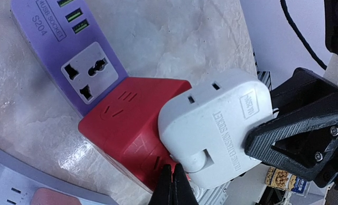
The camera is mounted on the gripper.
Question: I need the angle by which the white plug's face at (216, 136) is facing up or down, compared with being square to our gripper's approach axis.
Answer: Up by 4°.

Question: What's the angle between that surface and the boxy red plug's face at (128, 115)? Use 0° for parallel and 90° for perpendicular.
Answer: 85°.

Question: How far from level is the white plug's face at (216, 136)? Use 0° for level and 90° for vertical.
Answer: 40°.

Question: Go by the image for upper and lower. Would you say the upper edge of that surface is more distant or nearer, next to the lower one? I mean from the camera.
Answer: Nearer.

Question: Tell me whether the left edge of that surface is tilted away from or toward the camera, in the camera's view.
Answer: Toward the camera.

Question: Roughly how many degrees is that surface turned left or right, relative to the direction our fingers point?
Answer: Right by 6°.

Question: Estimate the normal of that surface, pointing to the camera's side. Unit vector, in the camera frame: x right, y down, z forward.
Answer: (0.11, 0.48, -0.87)

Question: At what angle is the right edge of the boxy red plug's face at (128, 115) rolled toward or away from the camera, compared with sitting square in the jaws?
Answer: Toward the camera by 21°.

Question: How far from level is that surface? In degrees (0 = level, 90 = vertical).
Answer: 89°.

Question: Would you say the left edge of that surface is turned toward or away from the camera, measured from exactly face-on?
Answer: Away from the camera.

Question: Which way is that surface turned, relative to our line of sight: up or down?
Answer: Up.

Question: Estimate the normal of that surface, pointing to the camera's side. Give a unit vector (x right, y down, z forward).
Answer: (-0.39, -0.73, -0.56)

